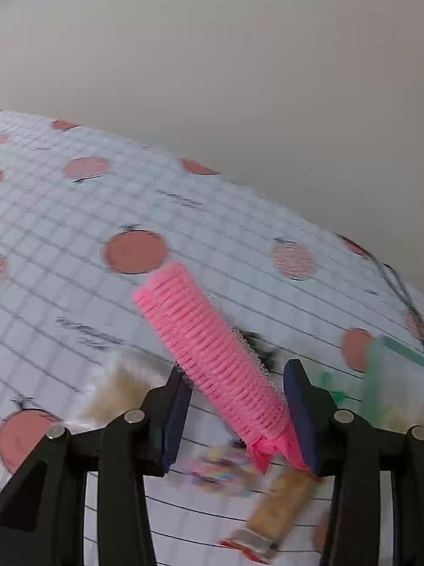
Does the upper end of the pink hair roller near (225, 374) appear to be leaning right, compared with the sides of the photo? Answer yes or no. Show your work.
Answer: Ends: upper (156, 270); lower (300, 472)
Result: no
